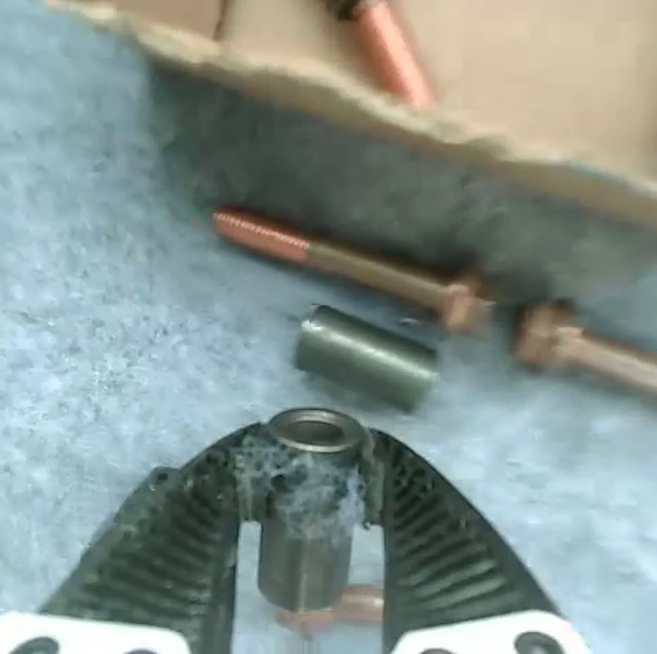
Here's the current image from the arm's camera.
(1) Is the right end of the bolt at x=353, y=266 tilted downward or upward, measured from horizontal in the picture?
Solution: Downward.
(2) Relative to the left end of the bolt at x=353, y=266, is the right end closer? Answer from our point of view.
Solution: Yes.
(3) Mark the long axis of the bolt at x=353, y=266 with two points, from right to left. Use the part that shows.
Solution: x=492, y=313 and x=212, y=219
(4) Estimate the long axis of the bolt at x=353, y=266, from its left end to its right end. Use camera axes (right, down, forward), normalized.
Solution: x=0.91, y=0.33, z=-0.25
